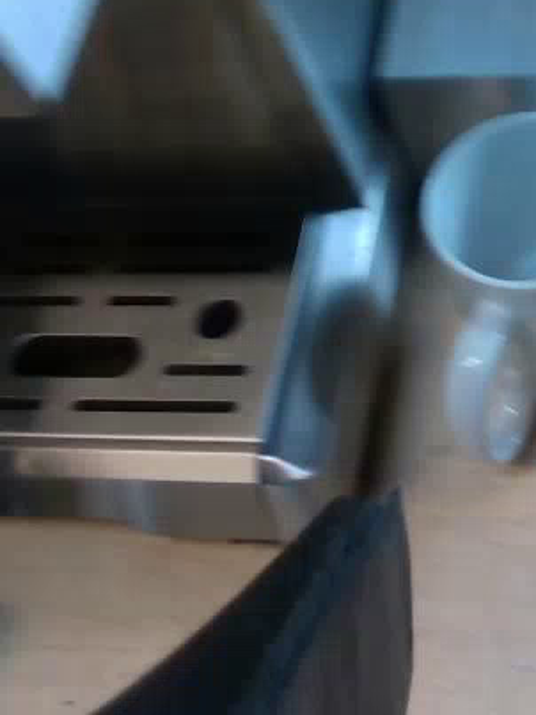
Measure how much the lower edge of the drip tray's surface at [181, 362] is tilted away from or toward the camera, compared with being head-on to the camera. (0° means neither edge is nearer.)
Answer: 31 degrees toward
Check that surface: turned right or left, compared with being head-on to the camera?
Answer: Left
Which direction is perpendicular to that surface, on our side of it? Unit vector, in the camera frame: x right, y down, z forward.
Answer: x=-0.35, y=-0.48, z=-0.81
